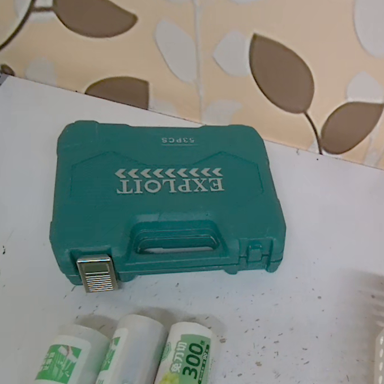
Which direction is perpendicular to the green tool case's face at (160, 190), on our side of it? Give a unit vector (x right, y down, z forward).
[0.01, -0.71, -0.70]
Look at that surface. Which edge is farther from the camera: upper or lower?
upper
